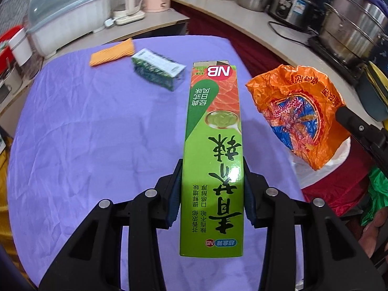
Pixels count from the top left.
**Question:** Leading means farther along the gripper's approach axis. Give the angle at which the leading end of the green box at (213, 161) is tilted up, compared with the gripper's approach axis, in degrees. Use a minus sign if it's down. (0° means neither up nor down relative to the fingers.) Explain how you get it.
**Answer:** Ends: upper (215, 64); lower (210, 257)
Axis, lower to upper (right, down, forward): (0.06, -0.96, 0.28)
Fingers: (0.09, -0.41, 0.91)
Result: 49

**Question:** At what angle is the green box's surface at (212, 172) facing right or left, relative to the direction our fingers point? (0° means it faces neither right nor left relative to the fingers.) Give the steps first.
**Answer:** Normal (right, down, forward): (-0.14, -0.28, -0.95)
Fingers: (0.09, -0.41, 0.91)
Result: Left by 5 degrees.

